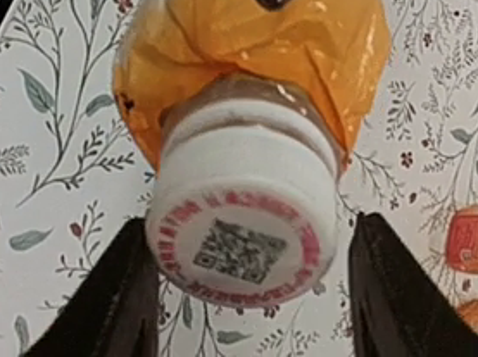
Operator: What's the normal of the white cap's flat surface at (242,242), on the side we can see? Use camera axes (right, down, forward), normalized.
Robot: (-0.06, 0.66, -0.75)
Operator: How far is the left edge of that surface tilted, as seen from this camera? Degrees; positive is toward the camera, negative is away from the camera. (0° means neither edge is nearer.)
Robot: -5
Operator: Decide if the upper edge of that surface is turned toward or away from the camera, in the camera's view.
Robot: Toward the camera.
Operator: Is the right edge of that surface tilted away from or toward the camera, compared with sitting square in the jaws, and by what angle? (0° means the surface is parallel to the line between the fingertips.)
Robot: Toward the camera by 3°.
